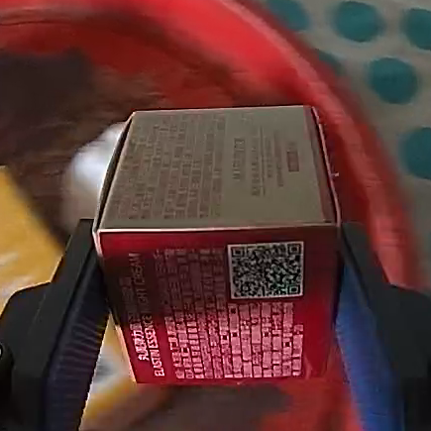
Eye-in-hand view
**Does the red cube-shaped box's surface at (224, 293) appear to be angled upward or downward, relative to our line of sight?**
Down.

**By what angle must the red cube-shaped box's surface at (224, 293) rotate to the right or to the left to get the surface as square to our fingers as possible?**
Turn it right by 2 deg.

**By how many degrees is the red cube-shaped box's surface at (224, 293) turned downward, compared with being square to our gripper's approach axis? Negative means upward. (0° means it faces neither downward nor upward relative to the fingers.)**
8

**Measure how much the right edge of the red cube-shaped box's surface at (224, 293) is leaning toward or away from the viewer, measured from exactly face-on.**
Toward by 1 deg.

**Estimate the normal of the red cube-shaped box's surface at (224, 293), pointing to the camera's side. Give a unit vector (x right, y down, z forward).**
[-0.03, 0.58, -0.81]

